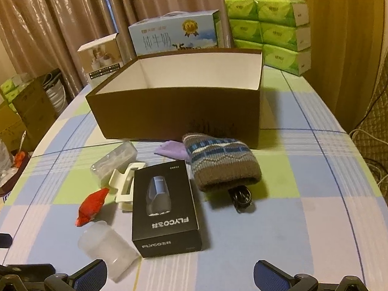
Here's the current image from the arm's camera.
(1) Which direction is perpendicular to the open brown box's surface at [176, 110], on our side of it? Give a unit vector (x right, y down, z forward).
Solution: [-0.29, 0.64, -0.71]
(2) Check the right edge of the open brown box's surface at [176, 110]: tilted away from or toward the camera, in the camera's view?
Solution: toward
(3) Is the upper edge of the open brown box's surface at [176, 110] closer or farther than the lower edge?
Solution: closer
